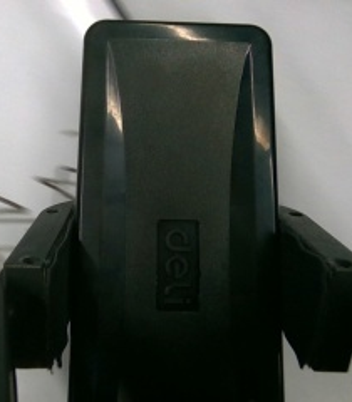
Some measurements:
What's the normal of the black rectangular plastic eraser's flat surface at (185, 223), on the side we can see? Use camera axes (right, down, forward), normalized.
[0.11, -0.13, -0.98]
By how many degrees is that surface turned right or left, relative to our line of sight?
8 degrees right
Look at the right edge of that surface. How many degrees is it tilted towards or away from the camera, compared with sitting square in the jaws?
1 degree towards the camera
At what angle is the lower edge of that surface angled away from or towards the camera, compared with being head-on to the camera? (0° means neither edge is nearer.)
4 degrees towards the camera
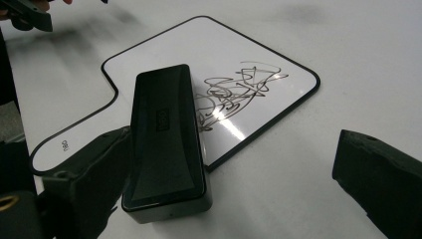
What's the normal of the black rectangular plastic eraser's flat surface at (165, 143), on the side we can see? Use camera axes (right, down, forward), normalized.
[-0.13, -0.62, -0.78]
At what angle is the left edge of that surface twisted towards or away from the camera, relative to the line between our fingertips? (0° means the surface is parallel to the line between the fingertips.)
8 degrees away from the camera
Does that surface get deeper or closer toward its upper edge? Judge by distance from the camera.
deeper
